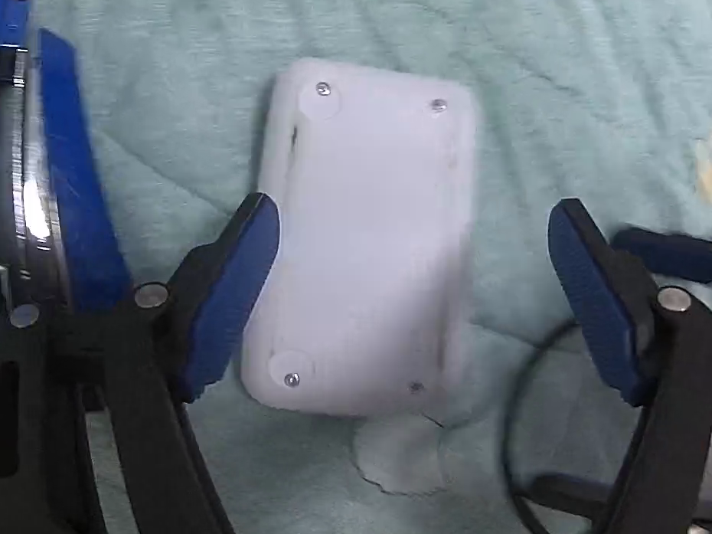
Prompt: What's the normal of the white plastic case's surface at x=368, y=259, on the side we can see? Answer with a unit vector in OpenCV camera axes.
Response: x=0.16, y=0.07, z=-0.99

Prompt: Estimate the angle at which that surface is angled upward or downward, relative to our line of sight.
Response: 3° downward

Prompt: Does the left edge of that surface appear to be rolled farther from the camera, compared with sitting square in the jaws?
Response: no

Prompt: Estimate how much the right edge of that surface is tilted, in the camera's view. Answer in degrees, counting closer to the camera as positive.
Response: -11

